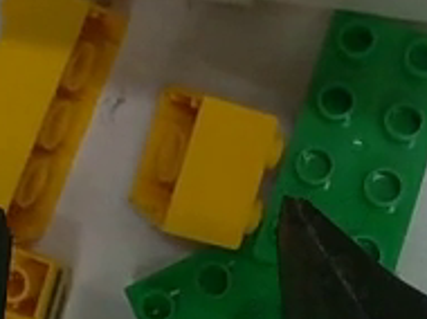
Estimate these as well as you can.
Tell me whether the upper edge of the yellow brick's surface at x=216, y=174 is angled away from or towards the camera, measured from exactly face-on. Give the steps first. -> Normal (right, down, forward): (0.26, 0.14, -0.96)
Result: towards the camera
